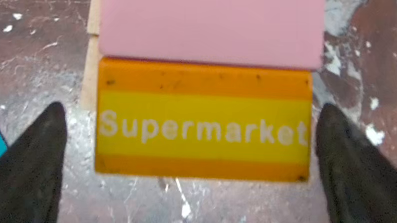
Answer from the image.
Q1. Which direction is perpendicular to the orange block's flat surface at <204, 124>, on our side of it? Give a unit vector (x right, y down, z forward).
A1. (0.01, 0.42, -0.91)

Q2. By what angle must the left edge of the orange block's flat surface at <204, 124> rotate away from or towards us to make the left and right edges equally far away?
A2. turn it away from us by 2°

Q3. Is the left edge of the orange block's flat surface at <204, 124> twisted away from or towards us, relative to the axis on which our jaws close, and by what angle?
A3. away from us by 2°

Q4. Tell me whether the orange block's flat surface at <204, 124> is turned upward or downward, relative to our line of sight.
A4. downward

